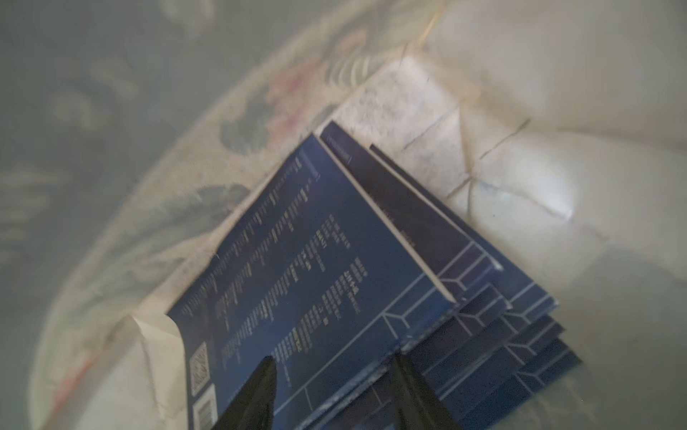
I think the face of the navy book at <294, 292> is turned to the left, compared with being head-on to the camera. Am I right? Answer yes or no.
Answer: Yes.
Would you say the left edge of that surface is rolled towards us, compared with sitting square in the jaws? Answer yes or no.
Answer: No.
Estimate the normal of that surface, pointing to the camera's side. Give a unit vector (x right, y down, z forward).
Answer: [-0.49, -0.28, -0.82]
